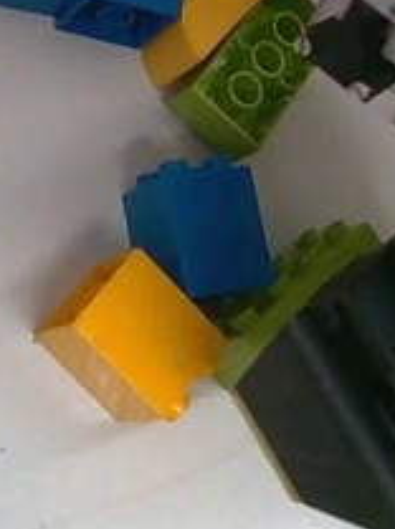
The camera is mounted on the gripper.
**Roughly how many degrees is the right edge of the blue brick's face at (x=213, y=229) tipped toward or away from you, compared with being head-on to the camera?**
29° away from me

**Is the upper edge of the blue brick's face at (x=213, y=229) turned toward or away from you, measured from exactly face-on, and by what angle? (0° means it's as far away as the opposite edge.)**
11° away from me

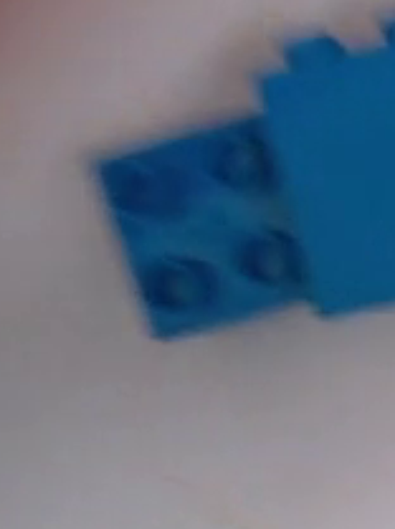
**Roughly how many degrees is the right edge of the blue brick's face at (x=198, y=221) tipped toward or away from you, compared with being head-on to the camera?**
27° toward me

